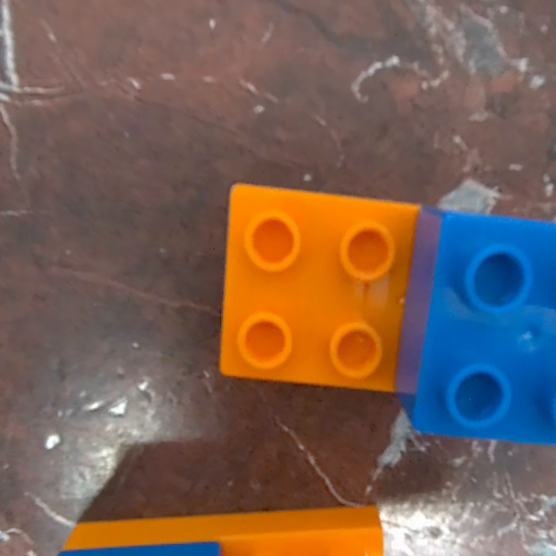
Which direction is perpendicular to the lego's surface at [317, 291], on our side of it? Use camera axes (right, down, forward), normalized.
[-0.06, 0.15, -0.99]

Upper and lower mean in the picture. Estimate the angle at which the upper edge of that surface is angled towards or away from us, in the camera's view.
10° towards

